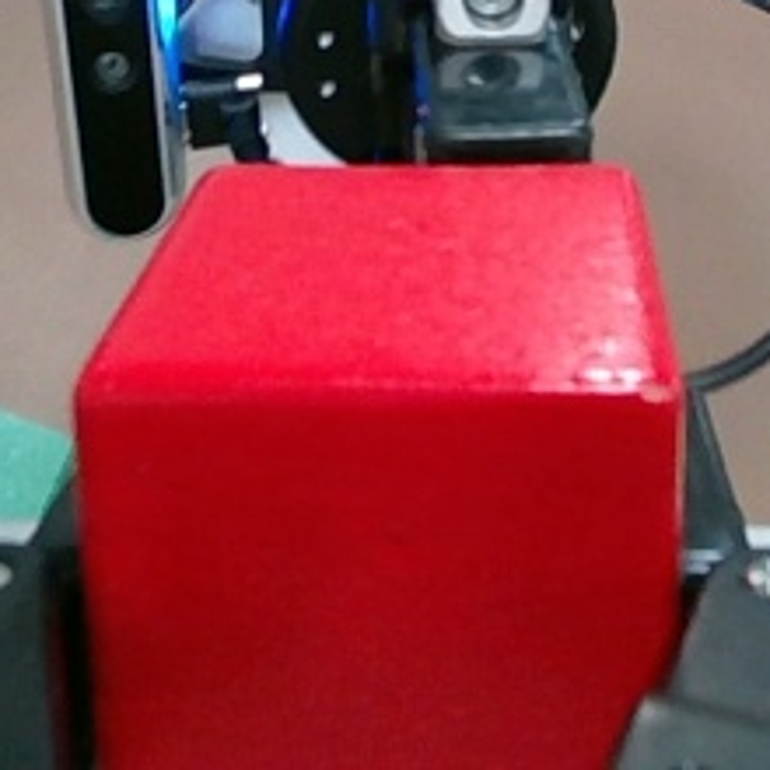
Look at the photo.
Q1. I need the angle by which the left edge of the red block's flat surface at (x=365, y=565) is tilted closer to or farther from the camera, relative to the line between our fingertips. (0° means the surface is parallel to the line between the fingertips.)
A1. Farther from the camera by 1 degree.

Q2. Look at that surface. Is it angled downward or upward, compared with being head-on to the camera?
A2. Downward.

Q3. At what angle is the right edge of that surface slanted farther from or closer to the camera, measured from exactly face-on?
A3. Closer to the camera by 8 degrees.

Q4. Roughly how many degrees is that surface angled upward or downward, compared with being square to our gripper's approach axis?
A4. Downward by 2 degrees.

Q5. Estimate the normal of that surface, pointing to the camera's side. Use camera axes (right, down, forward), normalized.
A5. (-0.10, 0.42, -0.90)

